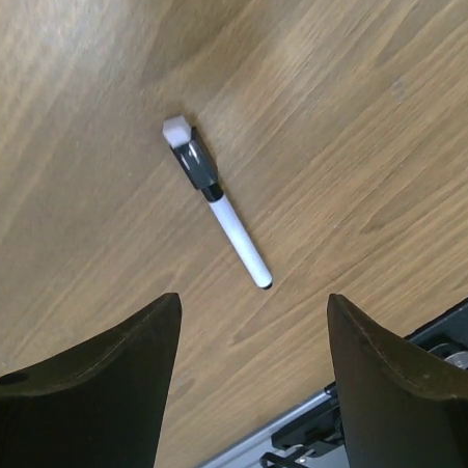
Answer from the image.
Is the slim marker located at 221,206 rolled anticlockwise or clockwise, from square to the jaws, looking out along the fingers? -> Anticlockwise.
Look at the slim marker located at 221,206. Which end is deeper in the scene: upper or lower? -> Lower.
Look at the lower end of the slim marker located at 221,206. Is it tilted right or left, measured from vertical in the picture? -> Right.
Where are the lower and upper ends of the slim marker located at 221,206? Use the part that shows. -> 267,289 and 171,117
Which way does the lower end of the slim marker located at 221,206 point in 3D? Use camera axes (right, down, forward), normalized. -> x=0.37, y=0.66, z=0.65
